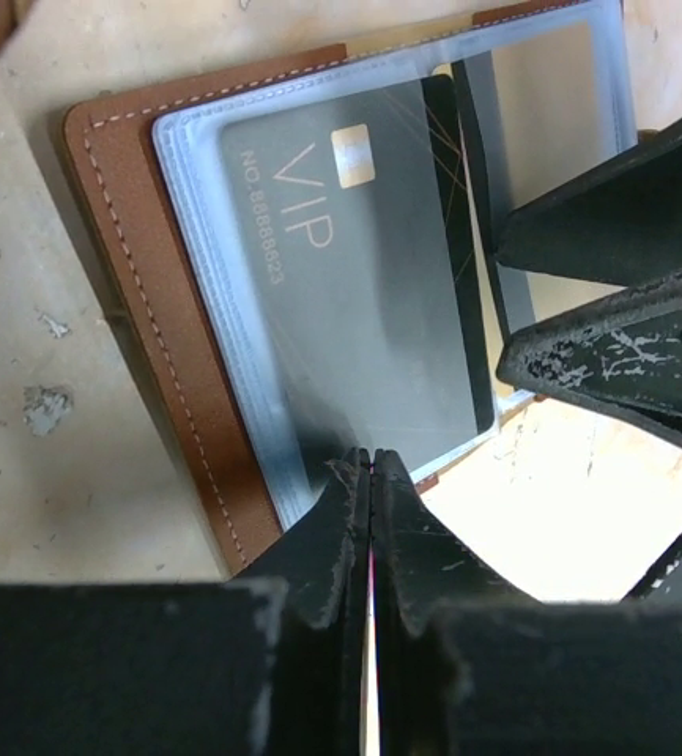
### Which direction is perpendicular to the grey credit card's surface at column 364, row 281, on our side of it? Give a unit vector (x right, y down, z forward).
(0.56, 0.19, -0.81)

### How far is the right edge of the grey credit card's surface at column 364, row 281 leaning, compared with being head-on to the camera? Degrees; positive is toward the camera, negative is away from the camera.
-36

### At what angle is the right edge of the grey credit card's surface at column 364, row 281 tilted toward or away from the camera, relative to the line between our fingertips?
37° away

